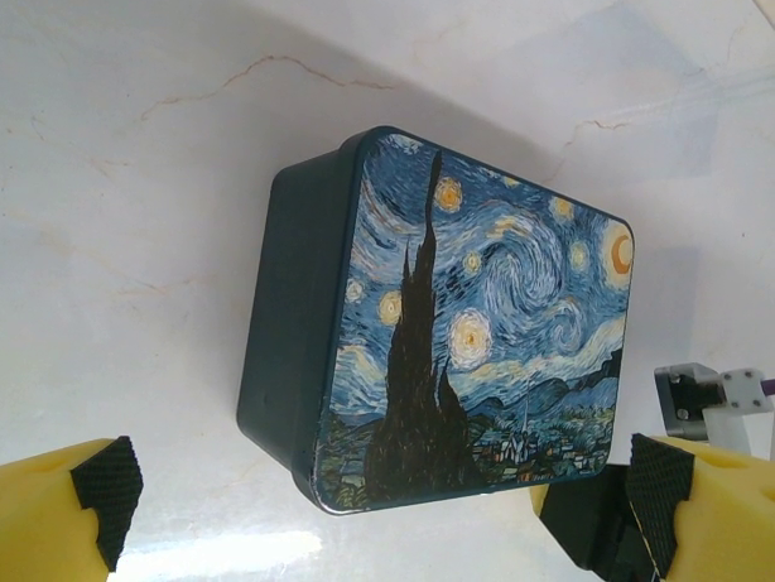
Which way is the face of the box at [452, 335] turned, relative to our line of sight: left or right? right
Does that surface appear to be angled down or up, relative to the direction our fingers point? up
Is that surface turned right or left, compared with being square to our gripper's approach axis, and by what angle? right by 38°
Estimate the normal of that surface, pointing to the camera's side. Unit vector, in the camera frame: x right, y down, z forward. x=0.59, y=0.06, z=-0.81
